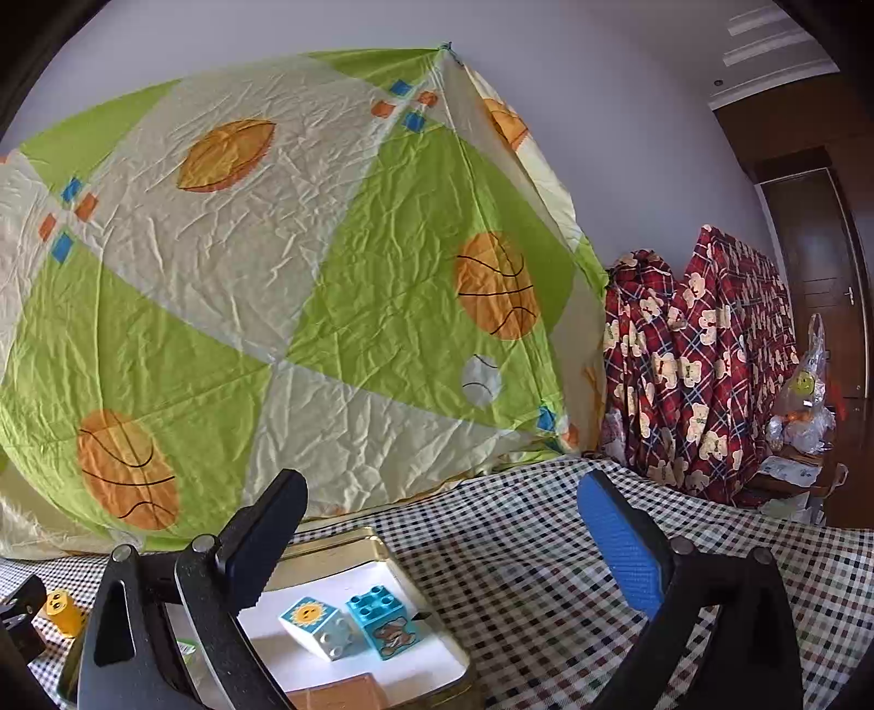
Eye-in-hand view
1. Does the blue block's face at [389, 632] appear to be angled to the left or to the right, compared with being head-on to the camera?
right
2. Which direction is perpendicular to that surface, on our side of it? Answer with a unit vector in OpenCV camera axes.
(0.56, -0.15, -0.81)
